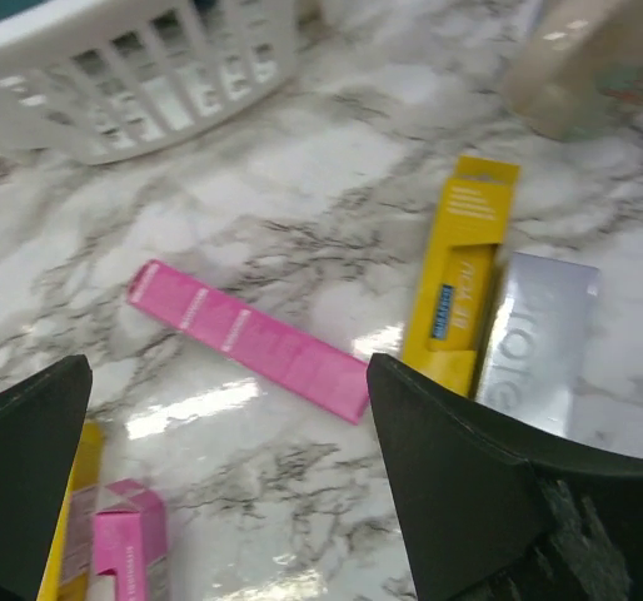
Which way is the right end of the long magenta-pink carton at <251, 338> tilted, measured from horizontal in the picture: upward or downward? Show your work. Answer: Ends: right <368, 401>; left <136, 275>
Result: downward
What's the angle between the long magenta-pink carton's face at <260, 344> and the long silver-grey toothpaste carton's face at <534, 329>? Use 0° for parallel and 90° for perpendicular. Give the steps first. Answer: Normal (right, down, forward): [-0.08, -0.25, -0.96]
Other normal: [0.02, -0.03, -1.00]
Result: 14 degrees
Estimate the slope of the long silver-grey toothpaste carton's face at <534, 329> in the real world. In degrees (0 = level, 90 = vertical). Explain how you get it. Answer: Normal (right, down, forward): [0.02, -0.03, -1.00]
Up: [-0.10, -0.22, -0.97]
Result: 13 degrees
